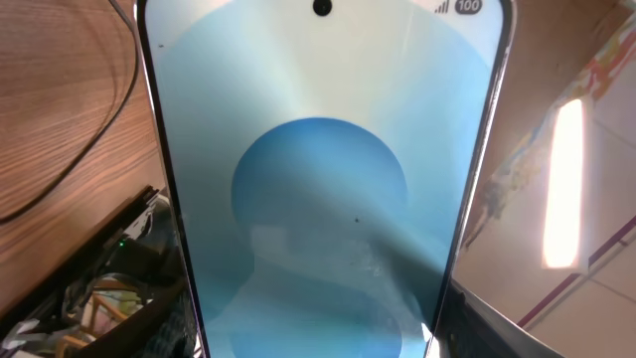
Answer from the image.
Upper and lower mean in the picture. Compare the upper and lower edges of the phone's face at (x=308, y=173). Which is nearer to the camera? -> Upper
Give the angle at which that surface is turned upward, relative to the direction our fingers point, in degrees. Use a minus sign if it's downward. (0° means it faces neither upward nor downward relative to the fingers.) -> 3
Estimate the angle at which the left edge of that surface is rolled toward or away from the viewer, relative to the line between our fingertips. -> Away by 1°
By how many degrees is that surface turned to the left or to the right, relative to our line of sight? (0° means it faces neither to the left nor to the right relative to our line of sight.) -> Left by 3°
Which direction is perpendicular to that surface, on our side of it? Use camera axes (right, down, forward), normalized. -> x=-0.03, y=0.39, z=-0.92
